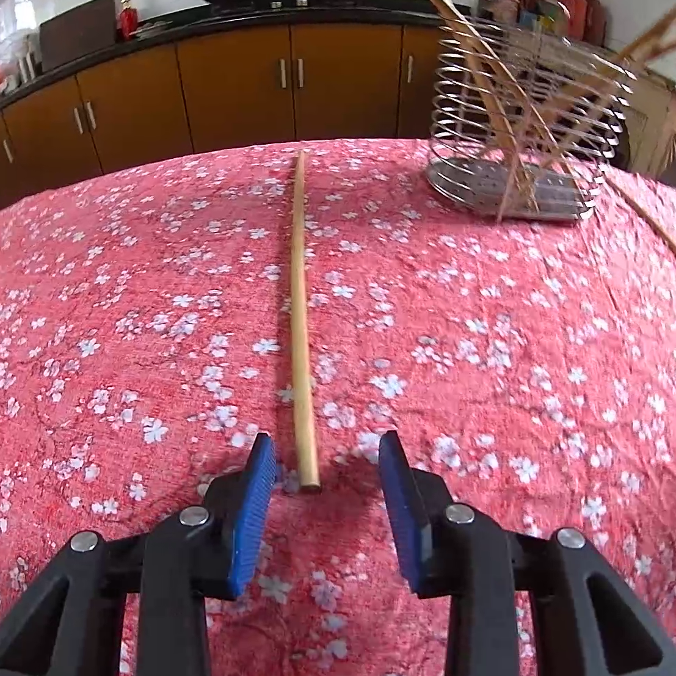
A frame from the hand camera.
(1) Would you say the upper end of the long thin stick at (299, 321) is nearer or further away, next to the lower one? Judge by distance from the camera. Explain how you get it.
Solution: Ends: upper (297, 150); lower (306, 492)
Axis, lower to upper (right, down, forward): (-0.08, -0.76, 0.64)
Result: Further away
